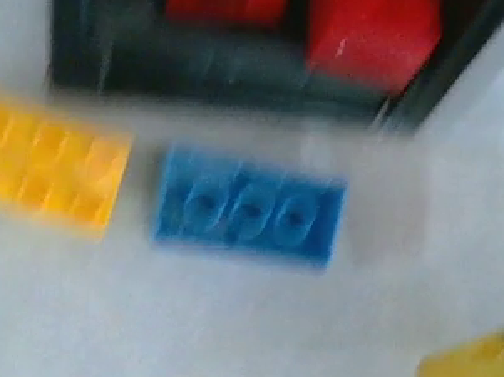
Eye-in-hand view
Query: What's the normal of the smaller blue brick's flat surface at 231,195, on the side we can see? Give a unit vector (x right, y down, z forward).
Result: [0.29, 0.13, -0.95]
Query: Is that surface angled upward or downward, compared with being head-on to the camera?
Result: Downward
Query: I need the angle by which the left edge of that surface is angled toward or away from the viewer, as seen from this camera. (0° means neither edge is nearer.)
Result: 15° toward the viewer
